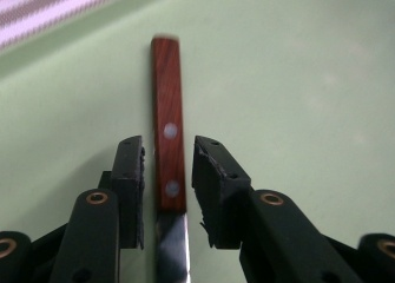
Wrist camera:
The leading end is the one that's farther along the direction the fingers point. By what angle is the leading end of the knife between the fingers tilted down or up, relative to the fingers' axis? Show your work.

Ends: upper 167,36; lower 170,282
Axis, lower to upper (right, down, forward): x=-0.05, y=-0.93, z=0.36
Fingers: x=-0.19, y=-0.30, z=0.94
Result: 51° up

